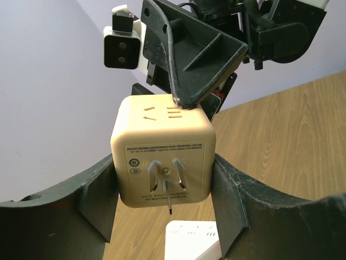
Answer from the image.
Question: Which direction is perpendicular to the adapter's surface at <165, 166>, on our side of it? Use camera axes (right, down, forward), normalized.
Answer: x=0.10, y=0.41, z=-0.91

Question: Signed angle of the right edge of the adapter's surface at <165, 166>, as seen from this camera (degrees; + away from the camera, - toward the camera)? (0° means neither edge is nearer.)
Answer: 5

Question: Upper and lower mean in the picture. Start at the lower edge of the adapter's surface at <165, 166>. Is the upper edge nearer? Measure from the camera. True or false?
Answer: true

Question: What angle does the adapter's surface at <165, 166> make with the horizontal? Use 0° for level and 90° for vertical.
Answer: 87 deg

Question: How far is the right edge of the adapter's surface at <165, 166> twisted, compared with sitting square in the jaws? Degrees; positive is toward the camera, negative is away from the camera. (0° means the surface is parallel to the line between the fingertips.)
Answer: -6

